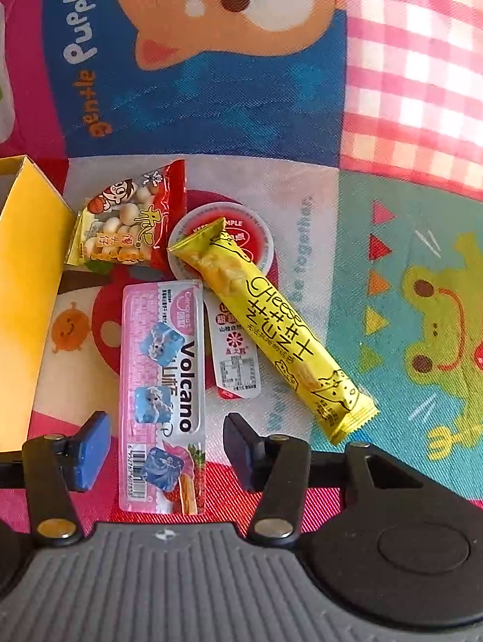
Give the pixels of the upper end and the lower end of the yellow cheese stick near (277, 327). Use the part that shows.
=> (189, 227) and (358, 431)
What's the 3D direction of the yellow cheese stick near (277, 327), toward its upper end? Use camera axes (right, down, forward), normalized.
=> x=-0.65, y=-0.76, z=0.04
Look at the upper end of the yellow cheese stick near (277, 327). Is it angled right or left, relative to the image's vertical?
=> Left.
